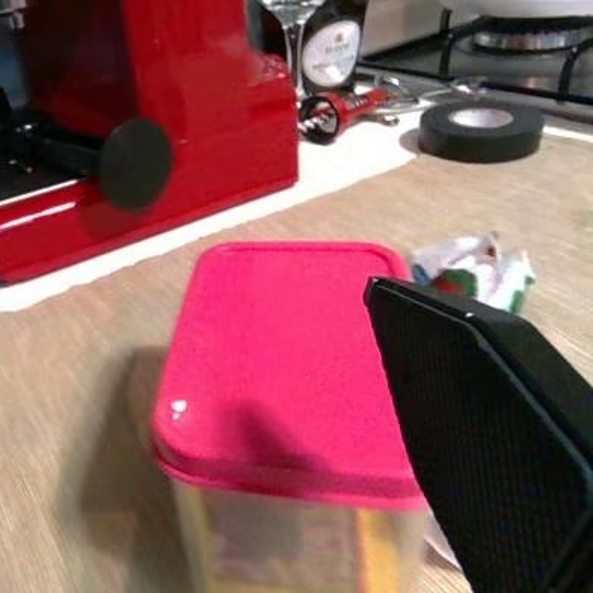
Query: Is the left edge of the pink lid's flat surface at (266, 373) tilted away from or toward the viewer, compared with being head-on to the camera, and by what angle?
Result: 1 degree away
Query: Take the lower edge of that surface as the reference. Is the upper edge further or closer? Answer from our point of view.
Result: further
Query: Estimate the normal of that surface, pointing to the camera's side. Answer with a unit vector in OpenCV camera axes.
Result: [0.00, -0.79, -0.62]
